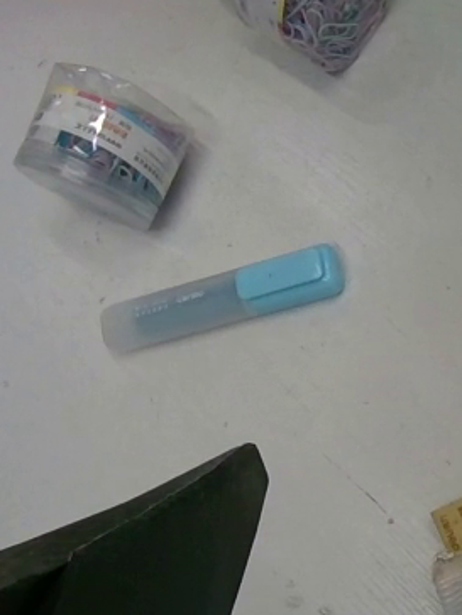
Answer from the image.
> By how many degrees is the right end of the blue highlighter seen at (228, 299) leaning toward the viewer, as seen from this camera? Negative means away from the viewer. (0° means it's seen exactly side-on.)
28
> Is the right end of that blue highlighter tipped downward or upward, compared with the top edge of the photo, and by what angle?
up by 16 degrees
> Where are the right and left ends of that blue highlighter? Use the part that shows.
(343, 266) and (102, 336)
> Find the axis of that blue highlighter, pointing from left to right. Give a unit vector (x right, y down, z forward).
x=0.85, y=-0.27, z=-0.46
